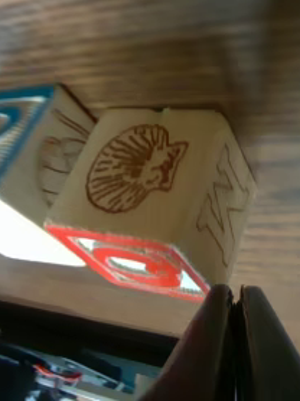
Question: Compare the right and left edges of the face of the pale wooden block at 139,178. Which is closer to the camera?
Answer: Right.

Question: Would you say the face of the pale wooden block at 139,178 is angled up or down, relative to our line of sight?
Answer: Up.

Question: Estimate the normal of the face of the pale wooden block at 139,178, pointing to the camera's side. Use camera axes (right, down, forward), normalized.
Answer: (-0.36, -0.55, -0.76)

